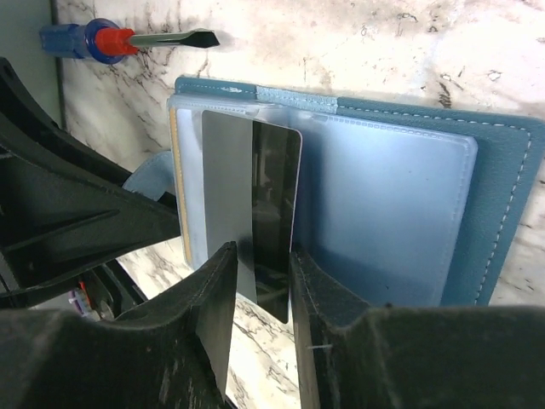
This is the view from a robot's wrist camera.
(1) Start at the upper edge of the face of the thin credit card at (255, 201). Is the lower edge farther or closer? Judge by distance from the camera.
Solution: farther
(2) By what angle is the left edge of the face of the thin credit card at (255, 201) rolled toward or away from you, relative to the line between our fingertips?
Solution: 42° away from me
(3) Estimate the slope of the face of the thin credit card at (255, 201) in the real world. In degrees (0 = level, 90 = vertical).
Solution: 1°
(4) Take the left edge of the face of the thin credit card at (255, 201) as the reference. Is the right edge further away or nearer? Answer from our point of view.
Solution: nearer
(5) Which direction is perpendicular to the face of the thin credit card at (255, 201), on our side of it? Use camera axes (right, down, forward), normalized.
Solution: (-0.67, 0.27, -0.69)
